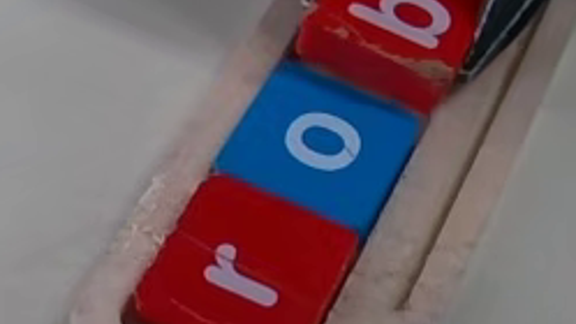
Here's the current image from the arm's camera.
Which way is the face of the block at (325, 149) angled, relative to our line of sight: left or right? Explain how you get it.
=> Normal (right, down, forward): (0.14, -0.65, -0.74)
Result: right
